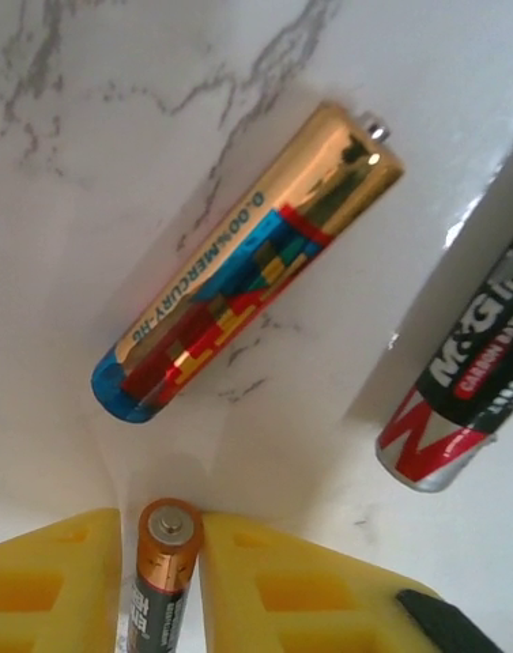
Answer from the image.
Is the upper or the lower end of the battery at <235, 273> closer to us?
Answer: the upper end
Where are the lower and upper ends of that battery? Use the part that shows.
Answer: <109, 411> and <377, 119>
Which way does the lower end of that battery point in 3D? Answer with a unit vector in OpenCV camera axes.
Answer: (-0.65, 0.64, 0.41)
